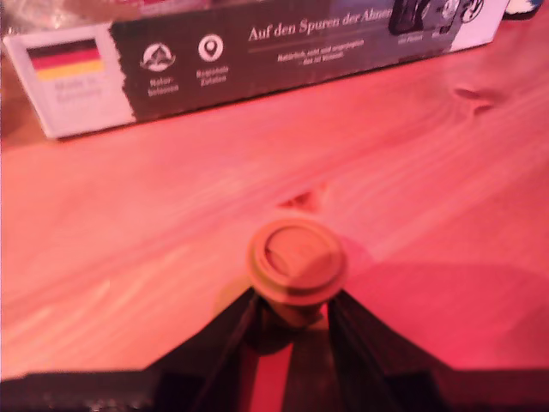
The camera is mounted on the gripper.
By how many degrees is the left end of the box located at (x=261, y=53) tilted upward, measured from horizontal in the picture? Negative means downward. -9
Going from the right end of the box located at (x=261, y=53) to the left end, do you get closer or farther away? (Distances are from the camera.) closer
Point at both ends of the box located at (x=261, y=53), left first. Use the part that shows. (x=22, y=92) and (x=506, y=14)
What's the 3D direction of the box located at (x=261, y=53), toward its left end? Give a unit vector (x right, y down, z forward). x=-0.89, y=0.29, z=-0.35
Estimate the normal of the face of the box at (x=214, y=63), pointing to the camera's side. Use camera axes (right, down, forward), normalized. x=0.45, y=0.69, z=-0.56
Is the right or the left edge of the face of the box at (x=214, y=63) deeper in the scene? right
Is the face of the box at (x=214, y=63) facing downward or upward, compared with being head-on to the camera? down
